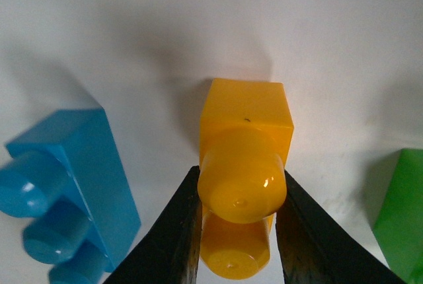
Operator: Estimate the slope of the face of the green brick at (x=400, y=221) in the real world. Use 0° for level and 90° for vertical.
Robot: 90 deg
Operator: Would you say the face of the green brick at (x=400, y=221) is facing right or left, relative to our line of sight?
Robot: Left
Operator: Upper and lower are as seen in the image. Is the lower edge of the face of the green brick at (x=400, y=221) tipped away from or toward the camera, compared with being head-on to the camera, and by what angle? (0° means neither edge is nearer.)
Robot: 3 deg toward
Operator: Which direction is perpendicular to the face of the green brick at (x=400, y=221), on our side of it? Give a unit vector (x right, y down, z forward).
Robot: (-0.99, -0.08, 0.13)
